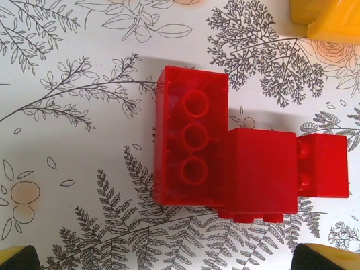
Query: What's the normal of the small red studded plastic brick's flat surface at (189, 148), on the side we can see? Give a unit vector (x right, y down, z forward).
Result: x=0.29, y=-0.20, z=-0.94
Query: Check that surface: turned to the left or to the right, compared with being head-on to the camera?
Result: To the right
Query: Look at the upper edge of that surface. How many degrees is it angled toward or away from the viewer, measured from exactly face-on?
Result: 9° away from the viewer
